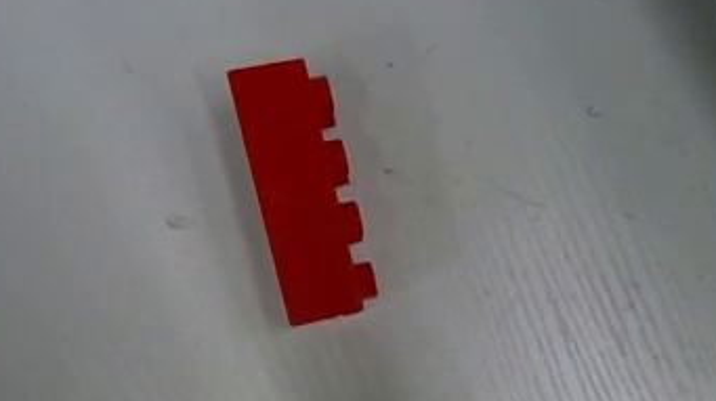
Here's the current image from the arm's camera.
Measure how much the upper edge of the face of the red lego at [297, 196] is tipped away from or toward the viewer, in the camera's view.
8 degrees away from the viewer
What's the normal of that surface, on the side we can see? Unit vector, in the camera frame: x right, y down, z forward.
(0.02, -0.14, -0.99)
